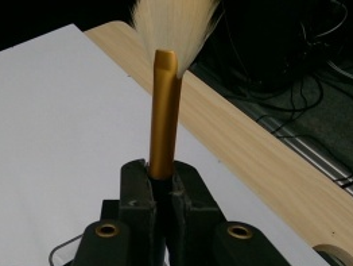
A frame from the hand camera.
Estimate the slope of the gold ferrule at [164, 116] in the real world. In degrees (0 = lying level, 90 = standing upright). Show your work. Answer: Ends: lower [160, 179]; upper [169, 50]
Axis, upper to lower (right, down, forward): x=-0.07, y=0.94, z=0.34
Up: x=0.05, y=-0.67, z=-0.74
Result: 62 degrees
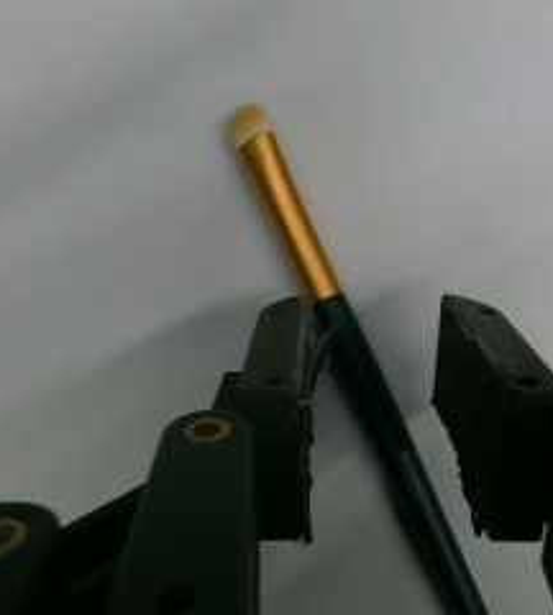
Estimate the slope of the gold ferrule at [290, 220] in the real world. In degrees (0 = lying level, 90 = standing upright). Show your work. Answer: Ends: upper [253, 137]; lower [325, 299]
Axis, lower to upper (right, down, forward): x=-0.40, y=-0.91, z=0.03
Up: x=-0.03, y=-0.07, z=-1.00
Result: 2 degrees
